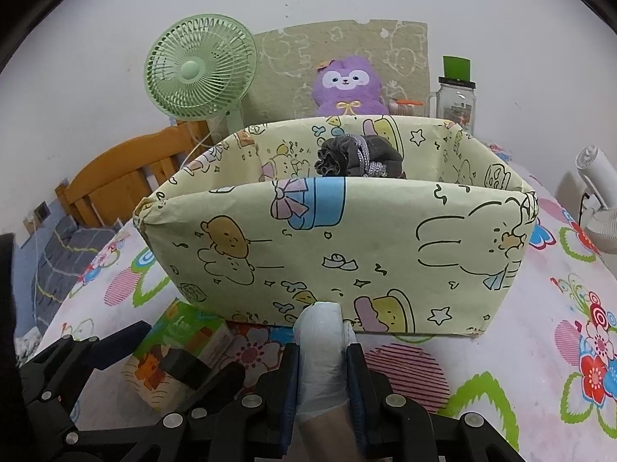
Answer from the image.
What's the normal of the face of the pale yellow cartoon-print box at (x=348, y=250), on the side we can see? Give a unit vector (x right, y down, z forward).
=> [-0.17, 0.59, -0.79]
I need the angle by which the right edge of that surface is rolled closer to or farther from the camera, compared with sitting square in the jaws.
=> 8 degrees closer
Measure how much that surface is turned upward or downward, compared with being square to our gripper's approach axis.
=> 34 degrees down
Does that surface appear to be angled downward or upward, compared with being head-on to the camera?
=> Down
